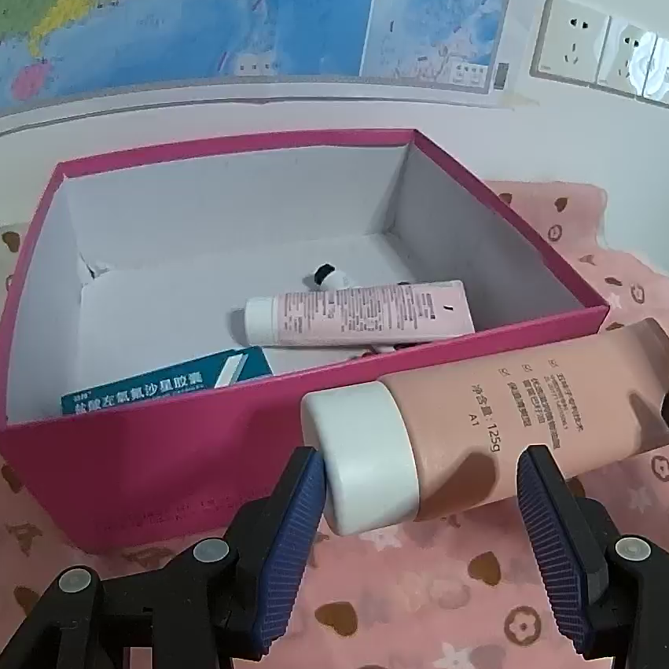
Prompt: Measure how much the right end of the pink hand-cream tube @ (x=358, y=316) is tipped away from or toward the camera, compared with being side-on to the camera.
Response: away by 7°

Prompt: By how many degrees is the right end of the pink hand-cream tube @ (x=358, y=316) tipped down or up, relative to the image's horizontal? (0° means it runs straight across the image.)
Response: up by 5°

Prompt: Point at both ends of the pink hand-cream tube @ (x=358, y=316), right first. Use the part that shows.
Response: (x=472, y=307) and (x=245, y=327)

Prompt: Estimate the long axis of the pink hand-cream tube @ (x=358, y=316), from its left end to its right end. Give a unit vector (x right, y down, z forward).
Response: [0.99, -0.09, 0.06]

